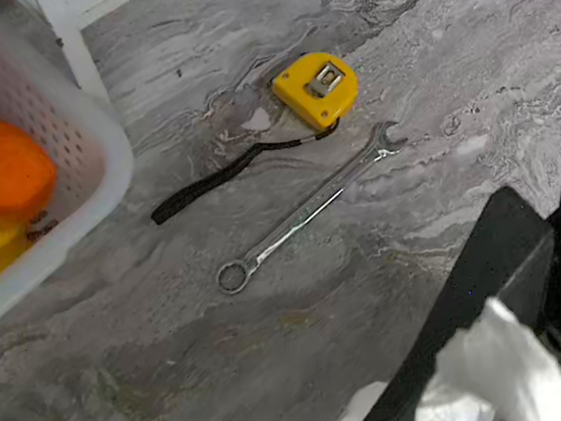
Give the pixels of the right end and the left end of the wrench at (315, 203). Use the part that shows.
(398, 128) and (220, 289)
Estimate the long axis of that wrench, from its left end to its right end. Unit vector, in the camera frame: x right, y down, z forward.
(0.73, -0.64, 0.23)
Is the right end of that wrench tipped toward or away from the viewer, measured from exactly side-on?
Away
